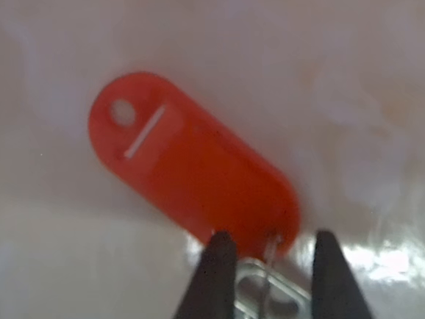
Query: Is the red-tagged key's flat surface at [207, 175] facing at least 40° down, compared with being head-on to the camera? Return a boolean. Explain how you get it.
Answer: Normal (right, down, forward): (-0.15, 0.47, -0.87)
Result: False
